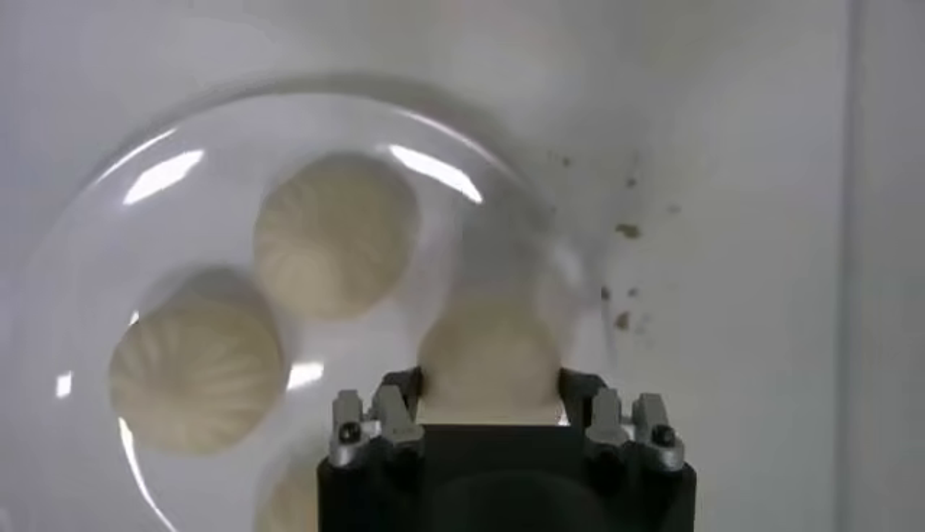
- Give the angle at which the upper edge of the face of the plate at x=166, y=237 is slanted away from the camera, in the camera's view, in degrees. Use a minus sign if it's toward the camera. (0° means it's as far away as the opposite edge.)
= 0
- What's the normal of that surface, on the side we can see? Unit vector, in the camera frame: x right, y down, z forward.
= (0.14, 0.05, -0.99)
